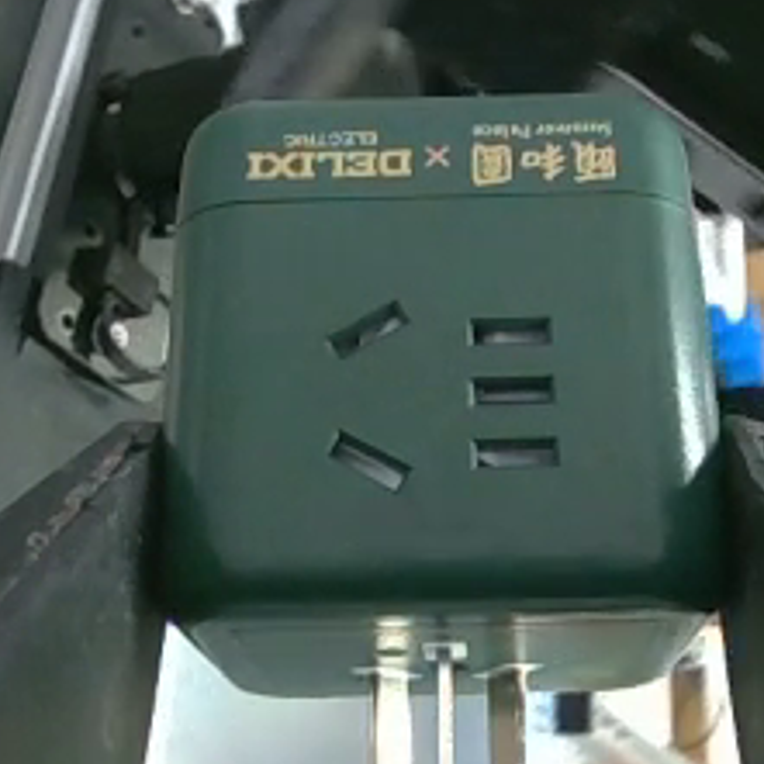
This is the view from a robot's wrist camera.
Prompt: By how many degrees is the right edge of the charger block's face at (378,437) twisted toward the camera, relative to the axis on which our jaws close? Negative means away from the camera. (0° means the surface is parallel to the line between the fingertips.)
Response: 0

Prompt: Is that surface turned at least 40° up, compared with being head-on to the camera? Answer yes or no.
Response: no

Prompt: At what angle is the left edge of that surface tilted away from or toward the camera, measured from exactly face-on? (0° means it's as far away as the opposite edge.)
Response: 3° away

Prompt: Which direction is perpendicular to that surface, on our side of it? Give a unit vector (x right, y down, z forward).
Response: (-0.05, -0.36, -0.93)

